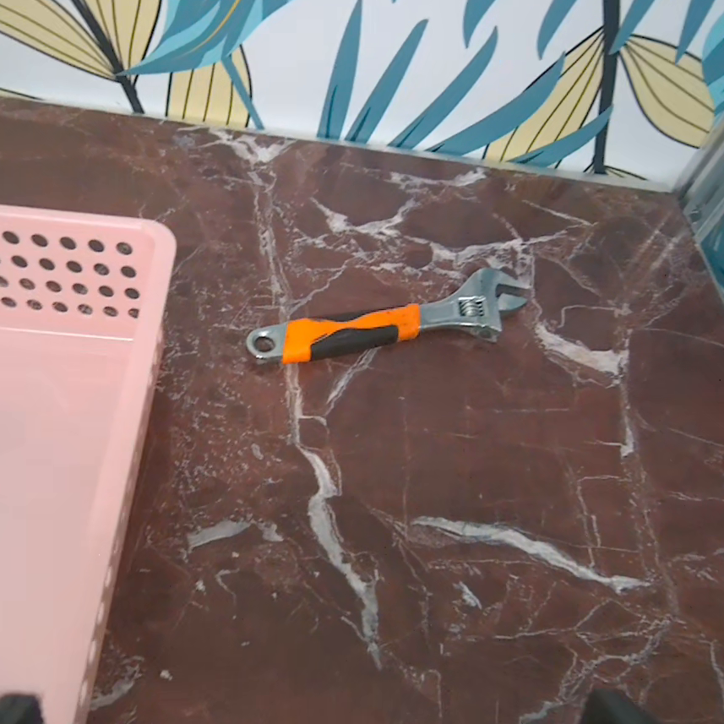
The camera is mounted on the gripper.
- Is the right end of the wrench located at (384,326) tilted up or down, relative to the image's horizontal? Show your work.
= Ends: right (531,297); left (248,353)
Result: Up.
